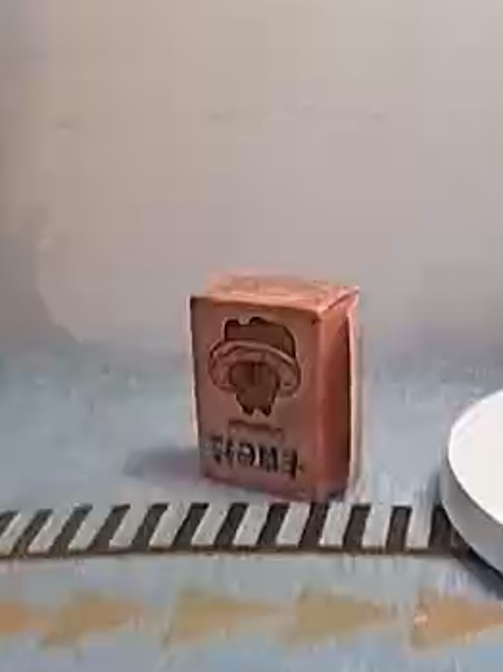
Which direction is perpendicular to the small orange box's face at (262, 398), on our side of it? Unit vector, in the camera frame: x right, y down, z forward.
x=-0.56, y=0.33, z=-0.76
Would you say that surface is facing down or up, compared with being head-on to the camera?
Down.
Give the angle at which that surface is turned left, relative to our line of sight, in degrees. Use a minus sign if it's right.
37
